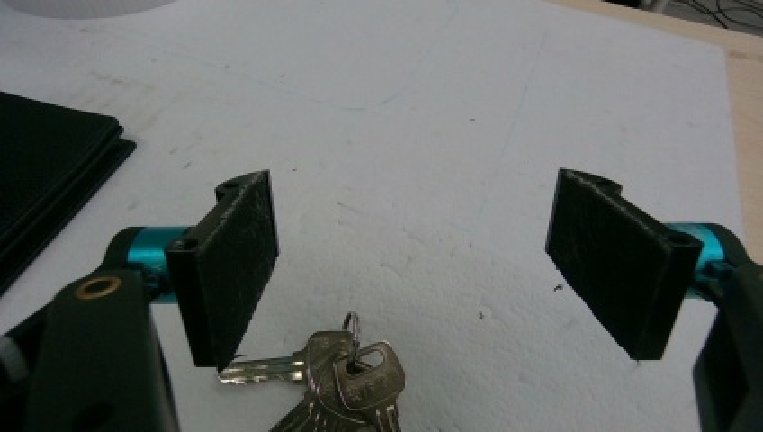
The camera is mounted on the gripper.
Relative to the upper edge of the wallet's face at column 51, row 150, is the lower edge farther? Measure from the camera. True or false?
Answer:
false
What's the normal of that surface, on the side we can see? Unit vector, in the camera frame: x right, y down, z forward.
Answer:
x=0.05, y=-0.56, z=-0.83
